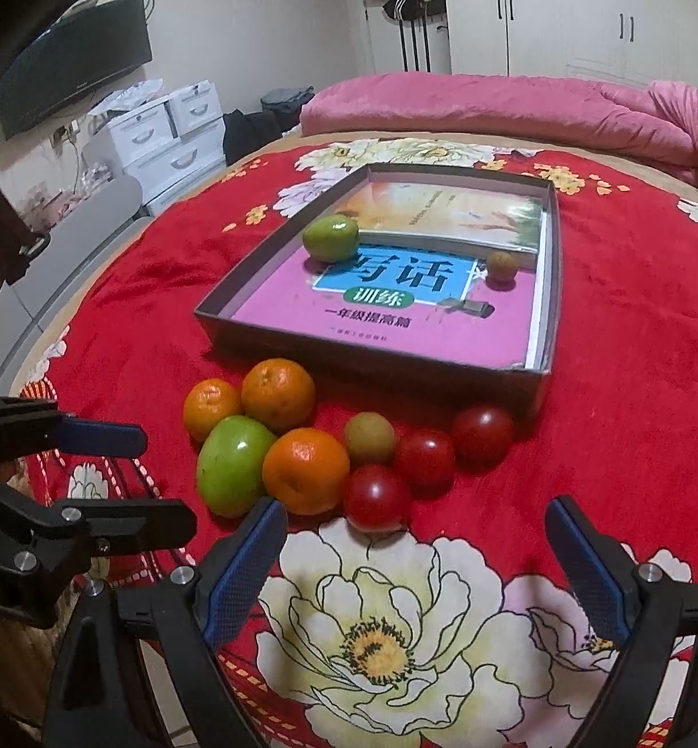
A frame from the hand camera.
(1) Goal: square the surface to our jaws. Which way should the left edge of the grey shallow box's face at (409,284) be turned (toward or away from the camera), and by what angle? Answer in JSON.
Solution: {"turn": "toward", "degrees": 3}
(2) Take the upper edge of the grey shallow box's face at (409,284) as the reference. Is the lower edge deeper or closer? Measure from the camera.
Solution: Closer
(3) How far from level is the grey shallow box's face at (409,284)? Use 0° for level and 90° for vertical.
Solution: 1 degree
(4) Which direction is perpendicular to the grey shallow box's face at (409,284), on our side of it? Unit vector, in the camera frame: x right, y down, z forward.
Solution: (-0.21, -0.61, -0.77)
